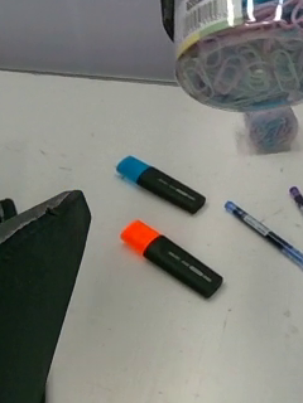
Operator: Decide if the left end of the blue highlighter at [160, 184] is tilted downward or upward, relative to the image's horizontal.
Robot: Up
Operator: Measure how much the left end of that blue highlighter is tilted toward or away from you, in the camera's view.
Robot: 30 degrees away
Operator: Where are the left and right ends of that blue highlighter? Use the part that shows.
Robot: [118, 162] and [202, 207]
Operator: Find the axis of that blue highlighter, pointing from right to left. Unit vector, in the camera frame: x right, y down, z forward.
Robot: (-0.75, -0.43, 0.50)
